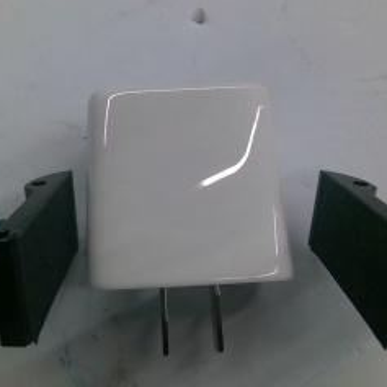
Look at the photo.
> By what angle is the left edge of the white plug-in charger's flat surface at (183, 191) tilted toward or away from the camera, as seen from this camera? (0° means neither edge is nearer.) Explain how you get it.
Normal (right, down, forward): x=0.06, y=-0.24, z=-0.97
Result: 2 deg toward the camera
